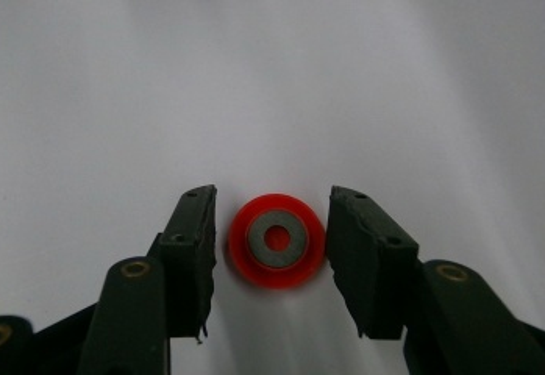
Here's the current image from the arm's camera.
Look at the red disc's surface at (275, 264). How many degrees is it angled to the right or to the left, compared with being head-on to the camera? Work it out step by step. Normal (right, down, forward): (0.08, -0.19, -0.98)
Result: Right by 5°.
